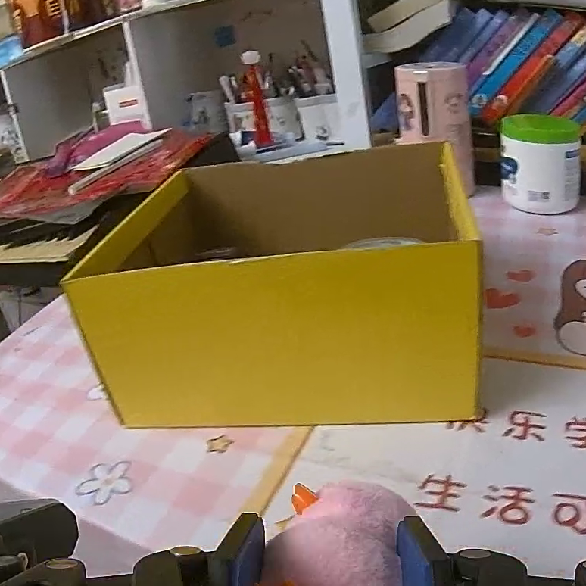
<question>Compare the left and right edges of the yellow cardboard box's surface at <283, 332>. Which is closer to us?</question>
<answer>The right edge.</answer>
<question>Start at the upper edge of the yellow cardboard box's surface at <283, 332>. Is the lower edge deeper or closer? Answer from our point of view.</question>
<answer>Deeper.</answer>
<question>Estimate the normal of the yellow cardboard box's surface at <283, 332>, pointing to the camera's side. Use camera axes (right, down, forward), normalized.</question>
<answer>[-0.16, 0.50, -0.85]</answer>
